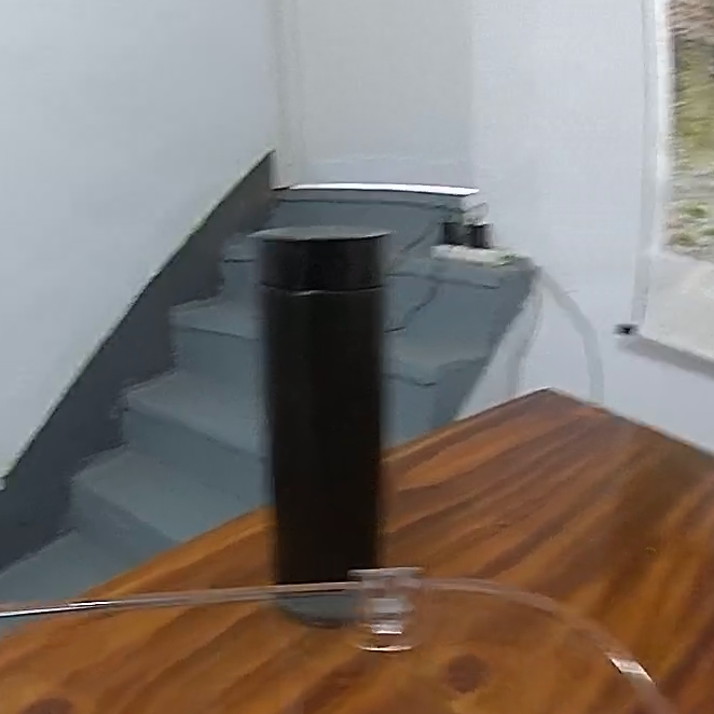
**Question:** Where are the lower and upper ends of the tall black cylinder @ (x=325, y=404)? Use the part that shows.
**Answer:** (x=326, y=583) and (x=321, y=226)

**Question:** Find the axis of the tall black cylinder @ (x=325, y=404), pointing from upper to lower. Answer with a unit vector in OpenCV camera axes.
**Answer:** (-0.01, 0.96, 0.26)

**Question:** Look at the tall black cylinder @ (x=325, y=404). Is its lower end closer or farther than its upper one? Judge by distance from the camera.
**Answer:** farther

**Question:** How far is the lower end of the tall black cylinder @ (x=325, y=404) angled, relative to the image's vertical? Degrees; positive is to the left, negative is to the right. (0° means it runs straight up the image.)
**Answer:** -1

